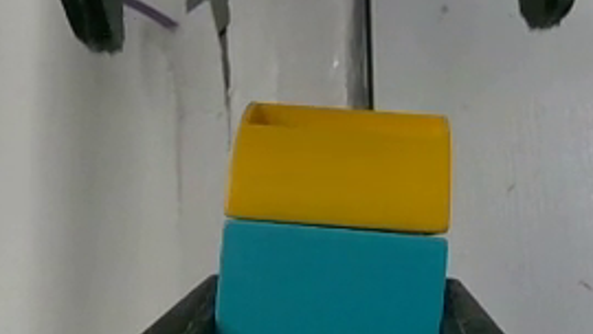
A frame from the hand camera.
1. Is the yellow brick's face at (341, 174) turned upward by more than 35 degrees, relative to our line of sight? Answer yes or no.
No
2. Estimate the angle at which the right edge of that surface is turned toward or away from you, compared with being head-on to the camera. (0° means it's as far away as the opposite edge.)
2 degrees toward me
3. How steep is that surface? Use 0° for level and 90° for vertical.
36 degrees
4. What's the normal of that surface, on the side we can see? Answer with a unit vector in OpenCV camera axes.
[-0.07, -0.37, -0.93]
